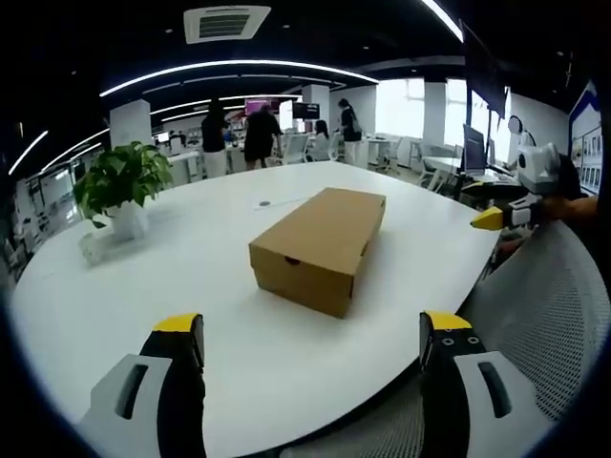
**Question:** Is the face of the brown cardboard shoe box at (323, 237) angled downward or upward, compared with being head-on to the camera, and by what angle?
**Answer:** 58° up.

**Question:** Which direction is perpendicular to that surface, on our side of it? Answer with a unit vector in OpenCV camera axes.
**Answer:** x=-0.03, y=-0.87, z=-0.49

